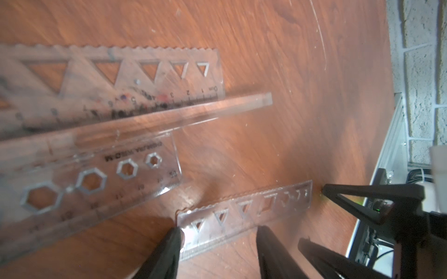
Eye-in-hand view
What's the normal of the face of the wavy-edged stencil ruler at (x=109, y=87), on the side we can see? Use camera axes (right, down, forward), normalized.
x=0.54, y=0.08, z=-0.84
